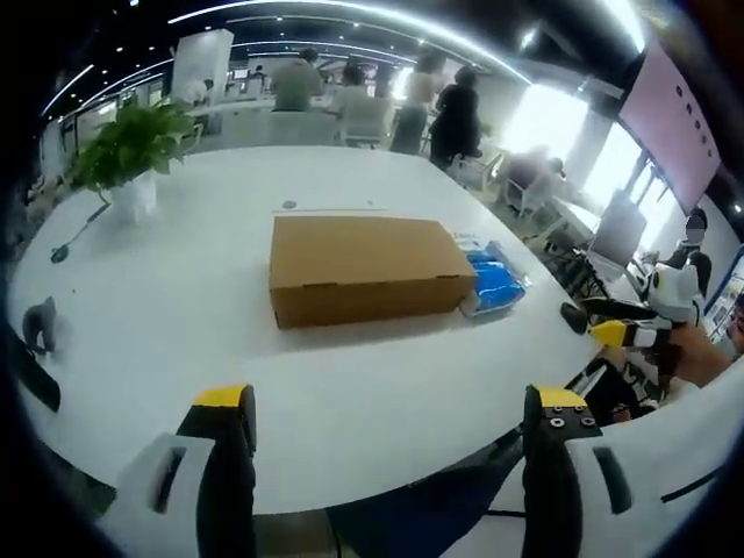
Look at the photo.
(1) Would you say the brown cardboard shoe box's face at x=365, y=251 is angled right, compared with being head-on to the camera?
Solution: yes
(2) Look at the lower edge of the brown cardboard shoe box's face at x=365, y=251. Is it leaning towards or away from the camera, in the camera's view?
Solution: towards
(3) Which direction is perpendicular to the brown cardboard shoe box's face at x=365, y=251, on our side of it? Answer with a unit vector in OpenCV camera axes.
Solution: x=0.19, y=-0.69, z=-0.70
